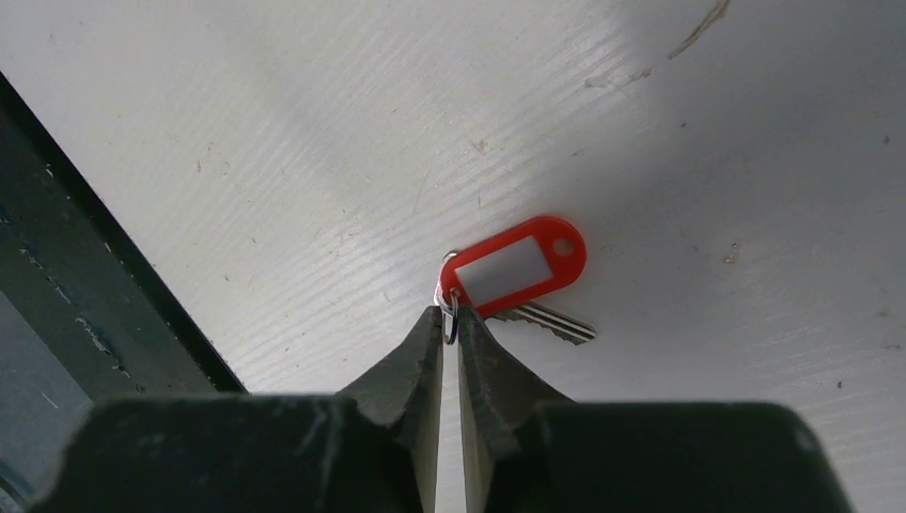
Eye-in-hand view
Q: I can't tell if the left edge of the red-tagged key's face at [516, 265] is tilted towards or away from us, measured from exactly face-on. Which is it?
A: Away
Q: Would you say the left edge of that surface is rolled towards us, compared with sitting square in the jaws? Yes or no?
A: No
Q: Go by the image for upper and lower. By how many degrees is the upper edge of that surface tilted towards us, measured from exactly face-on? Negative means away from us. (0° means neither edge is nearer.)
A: 22
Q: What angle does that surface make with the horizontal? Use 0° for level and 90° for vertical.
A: 3°
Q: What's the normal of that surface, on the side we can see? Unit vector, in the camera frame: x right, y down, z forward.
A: (-0.38, 0.34, -0.86)
